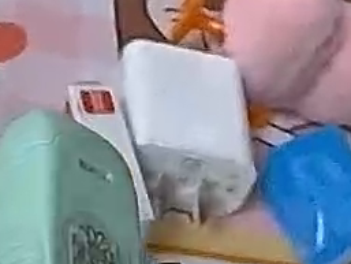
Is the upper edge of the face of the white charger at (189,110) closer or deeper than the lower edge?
deeper
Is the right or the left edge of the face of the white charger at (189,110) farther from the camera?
the right edge
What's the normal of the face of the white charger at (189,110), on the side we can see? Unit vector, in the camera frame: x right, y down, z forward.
x=0.28, y=-0.66, z=-0.69
